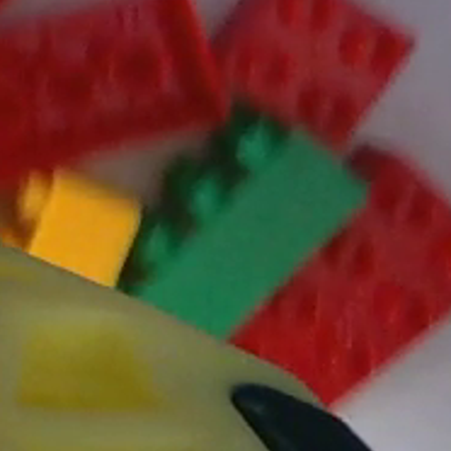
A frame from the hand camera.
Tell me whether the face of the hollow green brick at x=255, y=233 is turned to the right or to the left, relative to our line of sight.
to the right
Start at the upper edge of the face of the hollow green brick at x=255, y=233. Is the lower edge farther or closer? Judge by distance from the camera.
farther
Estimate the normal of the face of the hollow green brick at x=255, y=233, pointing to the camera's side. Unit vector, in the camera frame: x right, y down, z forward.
(0.26, 0.25, -0.93)
